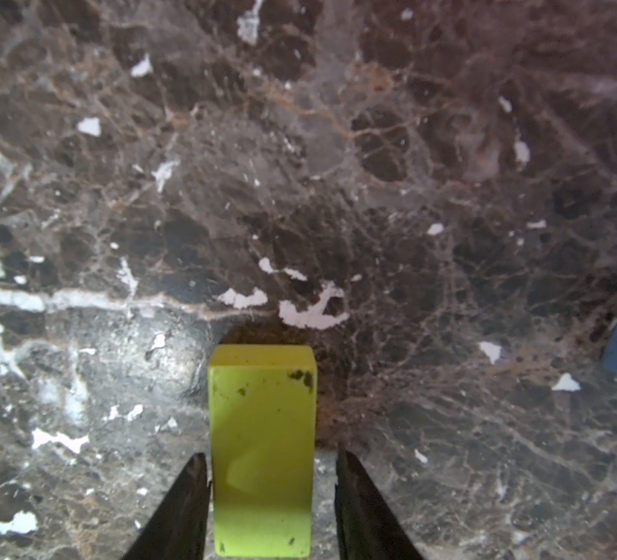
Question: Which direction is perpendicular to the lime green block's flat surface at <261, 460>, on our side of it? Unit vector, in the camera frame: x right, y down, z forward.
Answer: (0.10, 0.19, -0.98)

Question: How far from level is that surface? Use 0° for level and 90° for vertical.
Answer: 1°

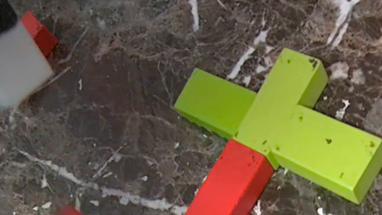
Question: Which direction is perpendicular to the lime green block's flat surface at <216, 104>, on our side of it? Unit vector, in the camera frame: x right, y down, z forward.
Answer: (-0.55, -0.56, -0.62)

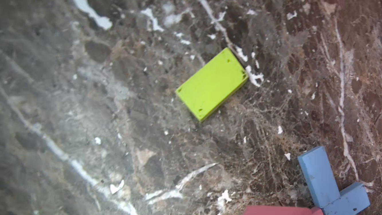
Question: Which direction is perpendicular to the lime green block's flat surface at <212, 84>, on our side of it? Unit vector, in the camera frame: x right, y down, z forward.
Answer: (-0.09, -0.25, -0.96)

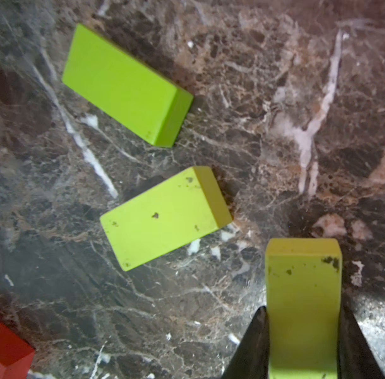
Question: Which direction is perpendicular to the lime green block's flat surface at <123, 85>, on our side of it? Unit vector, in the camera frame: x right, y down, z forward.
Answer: (-0.58, 0.11, -0.81)

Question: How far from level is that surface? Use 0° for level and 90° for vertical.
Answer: 1°

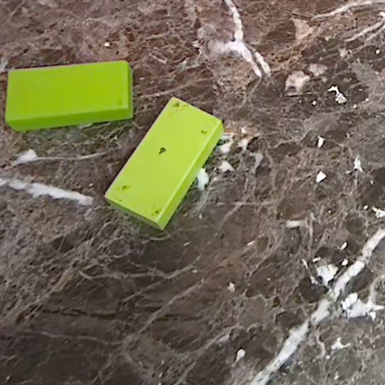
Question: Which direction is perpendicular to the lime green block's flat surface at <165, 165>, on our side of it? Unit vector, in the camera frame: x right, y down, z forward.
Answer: (-0.14, -0.32, -0.94)

